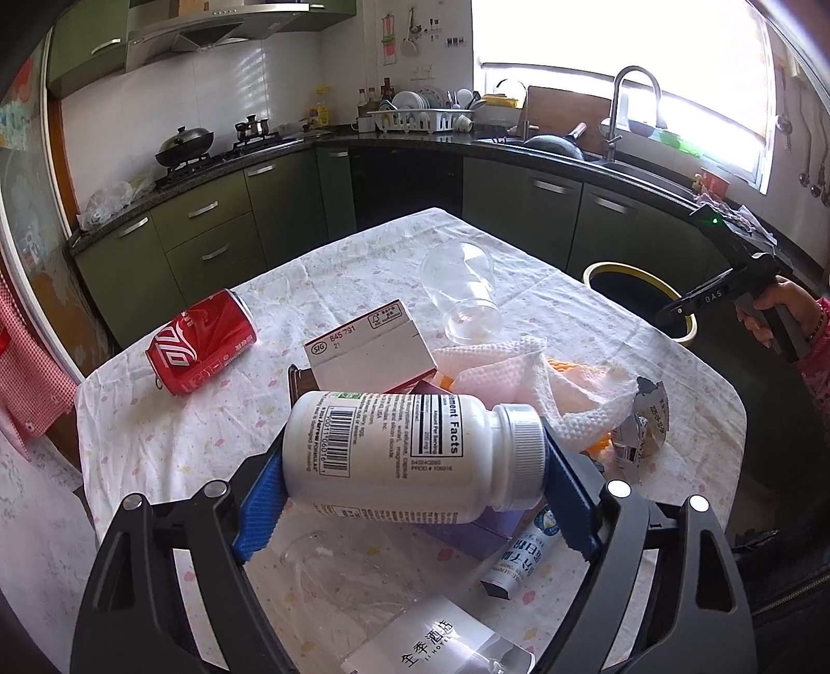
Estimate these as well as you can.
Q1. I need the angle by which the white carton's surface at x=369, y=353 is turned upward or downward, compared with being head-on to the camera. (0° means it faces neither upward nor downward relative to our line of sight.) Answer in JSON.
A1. {"direction": "up", "degrees": 11}

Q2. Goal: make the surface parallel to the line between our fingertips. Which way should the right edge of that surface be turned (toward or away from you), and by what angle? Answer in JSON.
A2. {"turn": "away", "degrees": 3}

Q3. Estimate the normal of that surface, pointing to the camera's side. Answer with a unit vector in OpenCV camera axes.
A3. [-0.04, -0.23, -0.97]

